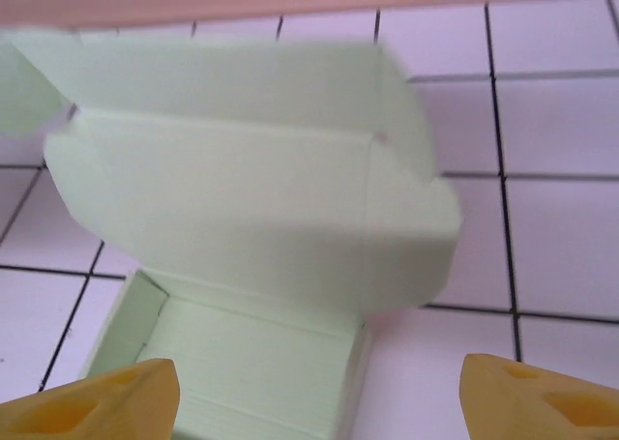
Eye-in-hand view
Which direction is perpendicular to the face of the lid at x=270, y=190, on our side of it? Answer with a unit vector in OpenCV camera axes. x=-0.30, y=0.58, z=-0.75
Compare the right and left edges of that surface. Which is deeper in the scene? Left.
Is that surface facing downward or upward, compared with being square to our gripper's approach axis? Down.
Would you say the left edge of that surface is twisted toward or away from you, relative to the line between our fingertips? Away.
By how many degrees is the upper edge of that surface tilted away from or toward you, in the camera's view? 35° toward.
